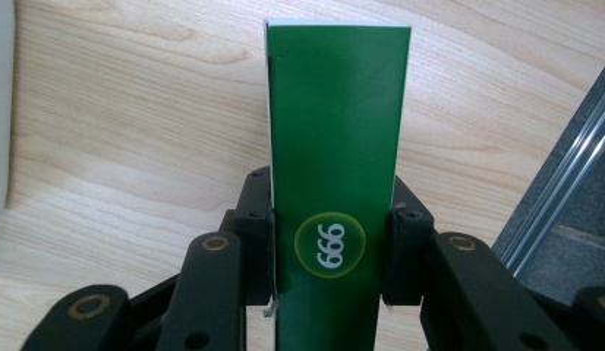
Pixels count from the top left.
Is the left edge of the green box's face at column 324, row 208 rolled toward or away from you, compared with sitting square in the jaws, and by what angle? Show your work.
Normal (right, down, forward): (0.03, 0.30, -0.95)
Line between the fingertips: (1.00, 0.01, 0.03)
Result: 0 degrees

